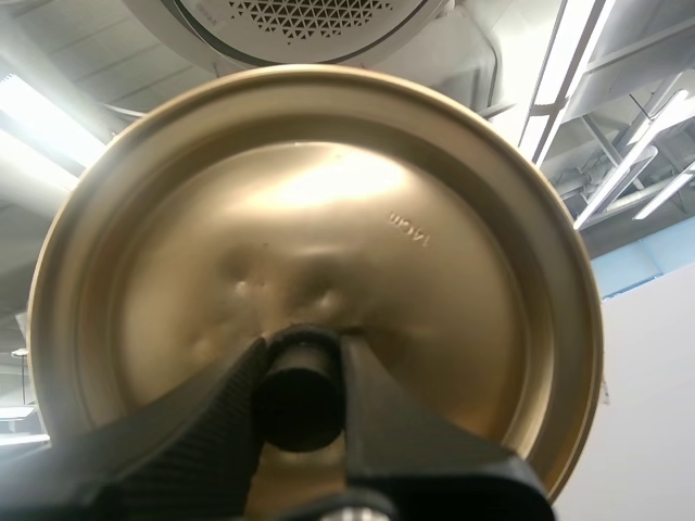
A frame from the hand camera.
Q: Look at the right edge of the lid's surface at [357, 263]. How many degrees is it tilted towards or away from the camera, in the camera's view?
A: Towards the camera by 2°.
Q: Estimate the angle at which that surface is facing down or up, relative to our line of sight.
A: Down by 5°.
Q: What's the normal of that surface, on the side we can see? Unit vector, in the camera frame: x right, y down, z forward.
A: [-0.05, 0.08, -1.00]
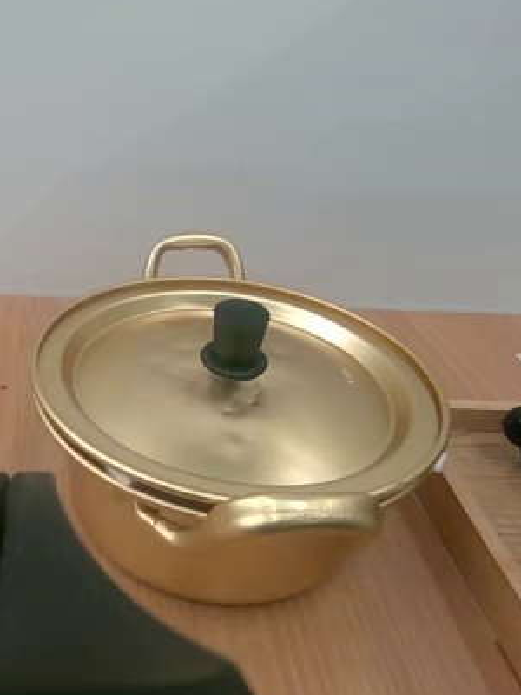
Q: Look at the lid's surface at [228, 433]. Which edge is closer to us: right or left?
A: The left edge.
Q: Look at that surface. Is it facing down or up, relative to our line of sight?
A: Up.
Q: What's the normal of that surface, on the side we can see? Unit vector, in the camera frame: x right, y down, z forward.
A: [0.17, -0.86, -0.48]
